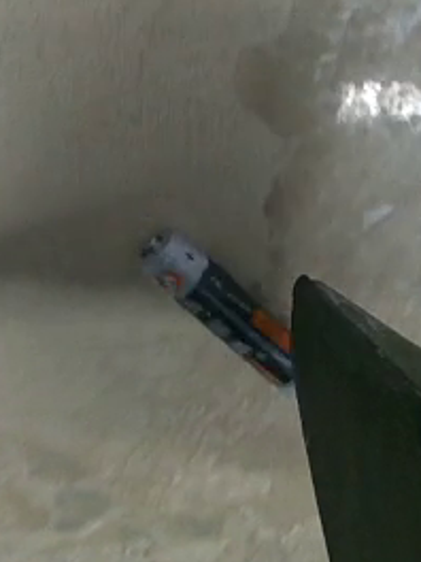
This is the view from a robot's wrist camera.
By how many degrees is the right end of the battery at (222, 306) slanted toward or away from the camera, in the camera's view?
23 deg away
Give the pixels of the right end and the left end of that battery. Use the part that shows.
(300, 373) and (148, 241)
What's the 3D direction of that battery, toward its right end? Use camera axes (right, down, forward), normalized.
(0.70, 0.61, 0.36)
